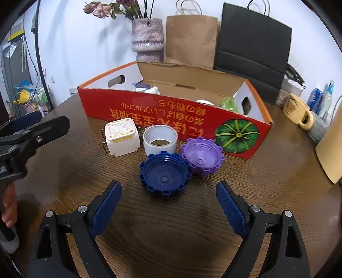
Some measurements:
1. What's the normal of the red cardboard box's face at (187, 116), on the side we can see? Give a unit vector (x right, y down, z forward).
x=-0.33, y=0.67, z=-0.67
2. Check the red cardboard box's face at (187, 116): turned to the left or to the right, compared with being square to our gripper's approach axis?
left
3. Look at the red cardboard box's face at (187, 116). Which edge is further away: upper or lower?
lower
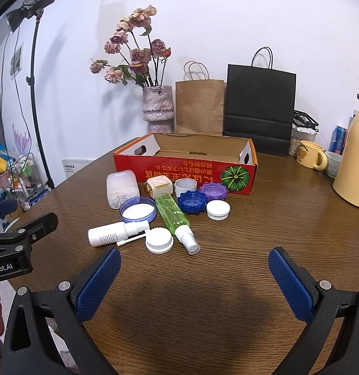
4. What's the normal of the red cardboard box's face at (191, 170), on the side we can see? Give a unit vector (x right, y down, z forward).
x=-0.29, y=0.53, z=-0.80
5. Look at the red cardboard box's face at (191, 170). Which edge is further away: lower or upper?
lower
